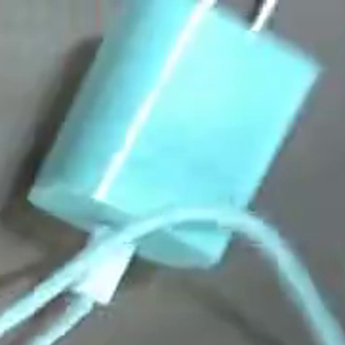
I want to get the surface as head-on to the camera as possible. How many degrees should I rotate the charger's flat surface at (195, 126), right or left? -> turn it 37° left
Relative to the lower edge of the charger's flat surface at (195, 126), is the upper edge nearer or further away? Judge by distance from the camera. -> further away
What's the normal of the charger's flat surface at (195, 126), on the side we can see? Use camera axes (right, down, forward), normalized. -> (0.58, -0.10, -0.81)
